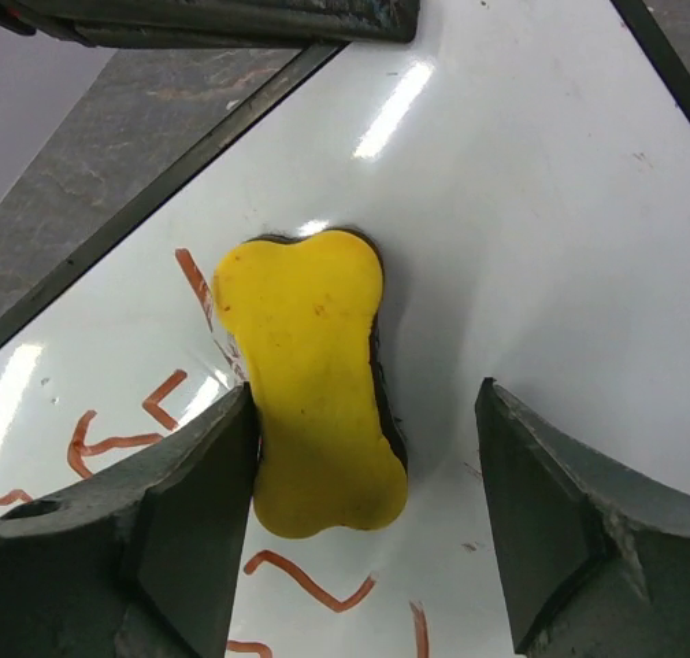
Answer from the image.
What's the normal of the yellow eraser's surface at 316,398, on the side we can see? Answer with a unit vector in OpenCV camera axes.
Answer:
x=0.03, y=0.12, z=-0.99
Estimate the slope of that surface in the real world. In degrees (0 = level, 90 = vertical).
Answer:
42°.
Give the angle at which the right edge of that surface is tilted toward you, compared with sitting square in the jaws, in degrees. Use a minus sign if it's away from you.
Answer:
-5
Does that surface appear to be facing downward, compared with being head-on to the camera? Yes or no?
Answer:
Yes.
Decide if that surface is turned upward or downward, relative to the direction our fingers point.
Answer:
Up.
